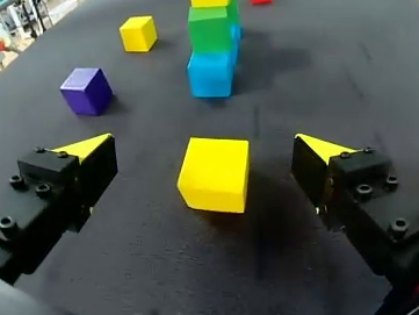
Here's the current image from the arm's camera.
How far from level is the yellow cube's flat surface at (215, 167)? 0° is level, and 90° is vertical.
3 degrees
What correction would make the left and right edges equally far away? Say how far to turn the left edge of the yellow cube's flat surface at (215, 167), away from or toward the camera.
Turn it 8 degrees toward the camera
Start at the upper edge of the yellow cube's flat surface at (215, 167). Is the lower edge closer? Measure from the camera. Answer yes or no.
Yes
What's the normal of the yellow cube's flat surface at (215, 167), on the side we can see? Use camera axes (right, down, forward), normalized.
[-0.13, -0.50, -0.86]
